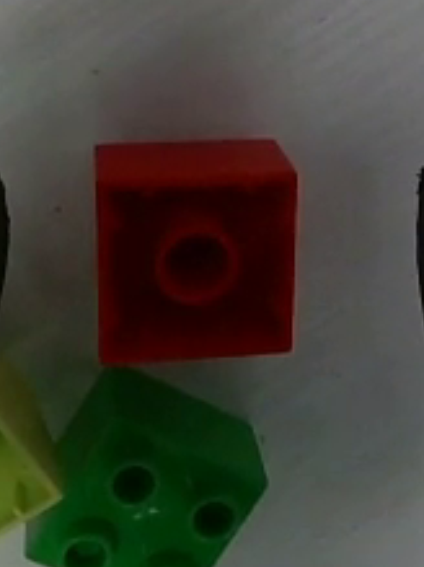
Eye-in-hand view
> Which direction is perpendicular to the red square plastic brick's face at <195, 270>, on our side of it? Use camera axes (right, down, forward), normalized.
x=0.10, y=0.38, z=-0.92
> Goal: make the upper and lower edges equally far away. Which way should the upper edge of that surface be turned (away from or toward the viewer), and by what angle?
turn it away from the viewer by 22 deg
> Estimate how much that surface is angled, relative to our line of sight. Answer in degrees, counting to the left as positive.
-5
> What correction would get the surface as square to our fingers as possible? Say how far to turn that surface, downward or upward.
turn it downward by 39 deg
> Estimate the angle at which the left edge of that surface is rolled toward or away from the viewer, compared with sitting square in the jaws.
toward the viewer by 8 deg
